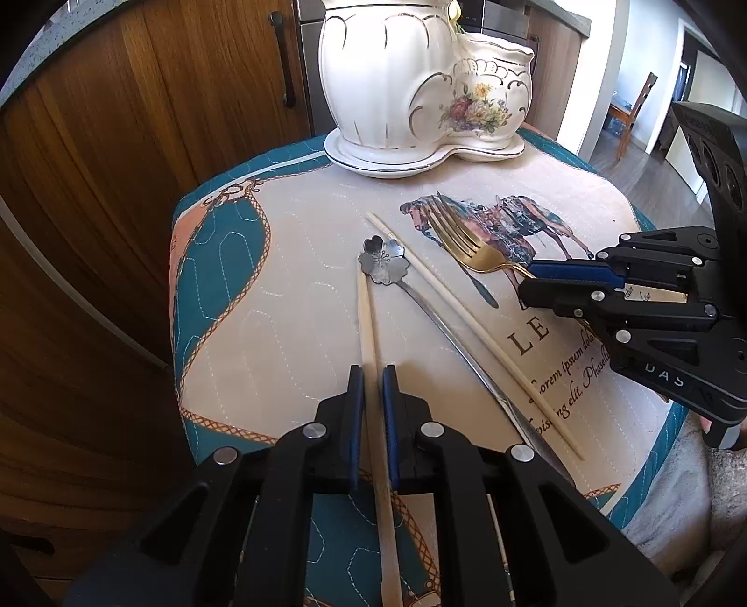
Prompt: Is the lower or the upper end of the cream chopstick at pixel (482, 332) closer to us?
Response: The lower end

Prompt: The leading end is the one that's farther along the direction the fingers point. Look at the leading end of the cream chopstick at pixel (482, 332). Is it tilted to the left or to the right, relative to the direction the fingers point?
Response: To the left

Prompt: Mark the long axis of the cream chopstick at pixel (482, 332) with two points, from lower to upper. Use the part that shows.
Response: (583, 459) and (366, 214)

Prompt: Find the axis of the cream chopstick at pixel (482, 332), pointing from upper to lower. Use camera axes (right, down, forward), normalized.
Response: [0.56, 0.70, -0.44]

